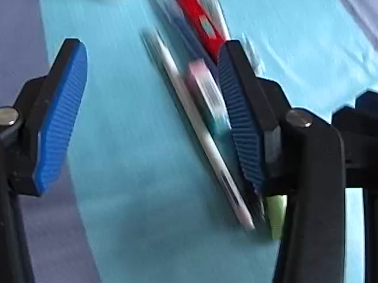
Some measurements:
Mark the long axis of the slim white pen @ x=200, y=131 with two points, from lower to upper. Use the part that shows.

x=251, y=230 and x=151, y=29

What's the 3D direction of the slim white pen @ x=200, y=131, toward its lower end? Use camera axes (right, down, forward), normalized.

(0.41, 0.88, -0.22)

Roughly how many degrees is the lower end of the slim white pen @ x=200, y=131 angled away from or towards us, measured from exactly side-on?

towards us by 15°

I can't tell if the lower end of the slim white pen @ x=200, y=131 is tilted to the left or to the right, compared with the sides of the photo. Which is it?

to the right

